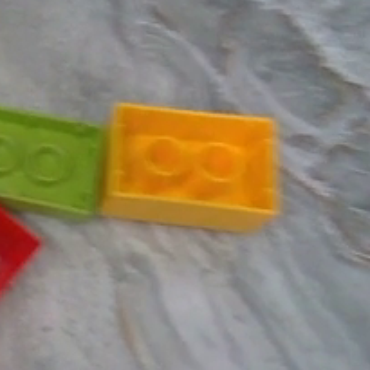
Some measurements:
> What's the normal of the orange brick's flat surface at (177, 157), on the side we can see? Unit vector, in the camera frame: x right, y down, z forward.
[0.29, -0.24, -0.93]
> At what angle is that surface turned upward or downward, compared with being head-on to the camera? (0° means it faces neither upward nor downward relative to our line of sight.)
16 deg upward
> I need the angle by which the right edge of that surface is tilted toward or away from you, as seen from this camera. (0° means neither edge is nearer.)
17 deg away from me
